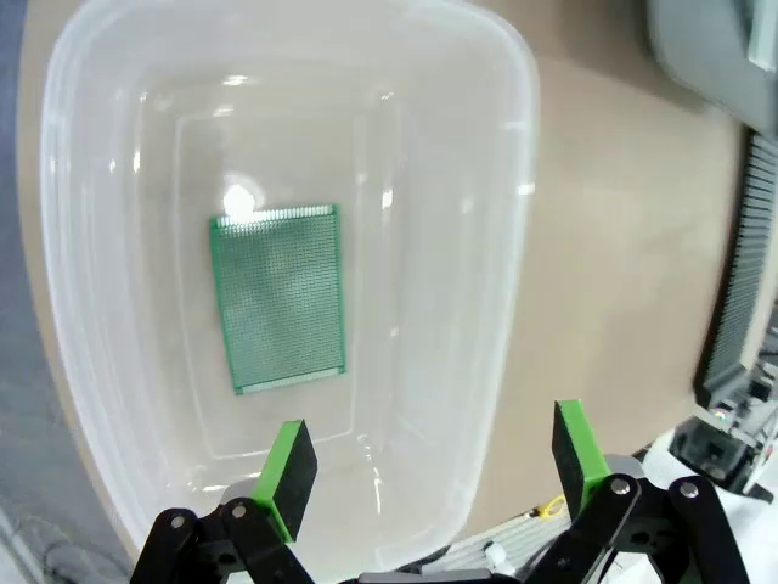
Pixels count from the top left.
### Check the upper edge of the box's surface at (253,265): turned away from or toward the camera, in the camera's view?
toward

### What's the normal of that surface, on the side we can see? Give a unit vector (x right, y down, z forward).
[0.40, 0.31, -0.86]

